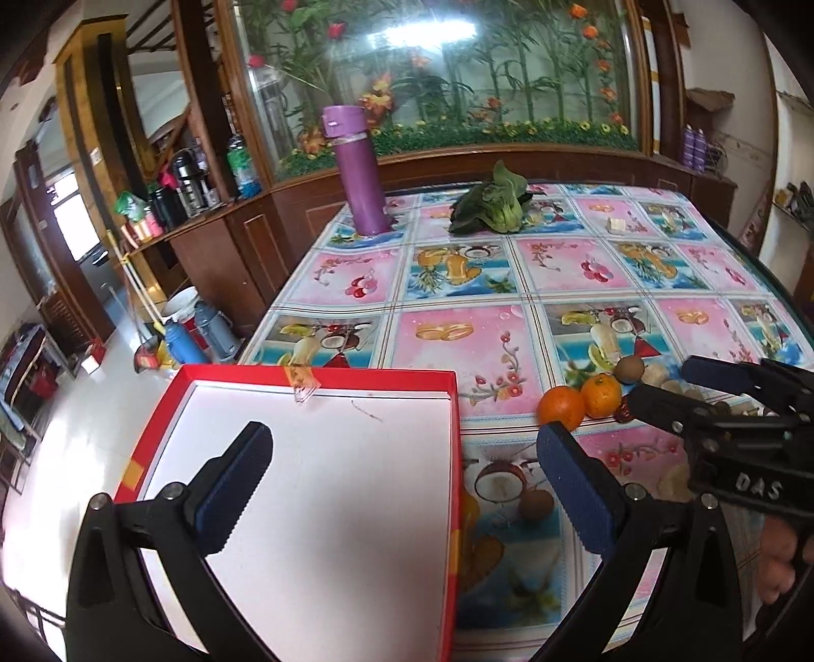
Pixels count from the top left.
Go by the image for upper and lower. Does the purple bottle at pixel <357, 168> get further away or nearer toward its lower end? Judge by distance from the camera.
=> further away
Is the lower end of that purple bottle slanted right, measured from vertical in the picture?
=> yes
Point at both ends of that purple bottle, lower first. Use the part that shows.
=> <372, 235> and <343, 102>
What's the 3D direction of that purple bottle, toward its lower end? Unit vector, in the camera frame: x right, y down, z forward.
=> [0.14, 0.74, 0.66]
